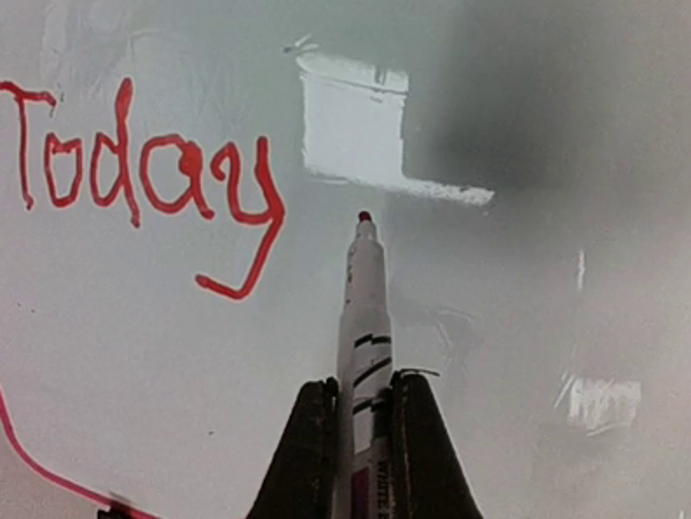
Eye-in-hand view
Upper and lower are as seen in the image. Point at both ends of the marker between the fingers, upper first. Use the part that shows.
364,212 and 368,518
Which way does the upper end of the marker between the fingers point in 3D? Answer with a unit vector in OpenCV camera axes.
x=0.02, y=-0.51, z=0.86
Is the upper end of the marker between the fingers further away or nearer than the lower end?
further away
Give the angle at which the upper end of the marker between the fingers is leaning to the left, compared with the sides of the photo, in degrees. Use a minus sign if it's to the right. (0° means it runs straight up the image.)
1
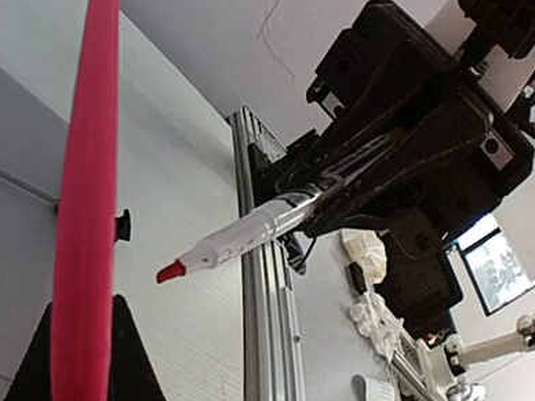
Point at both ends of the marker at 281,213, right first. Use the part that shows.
398,133 and 157,281
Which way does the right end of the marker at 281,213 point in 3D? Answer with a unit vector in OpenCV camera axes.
x=0.68, y=-0.37, z=0.64
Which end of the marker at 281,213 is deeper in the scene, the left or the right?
right
